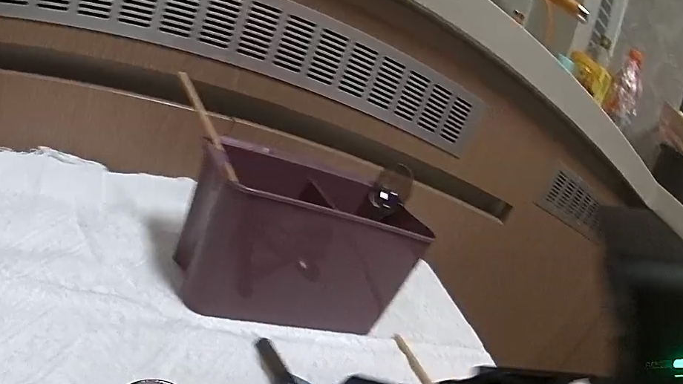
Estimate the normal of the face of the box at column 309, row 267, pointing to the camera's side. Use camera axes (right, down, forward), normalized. [0.41, 0.49, -0.77]
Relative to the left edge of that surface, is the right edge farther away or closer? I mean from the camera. farther away
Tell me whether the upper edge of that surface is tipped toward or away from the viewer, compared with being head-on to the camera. toward the viewer
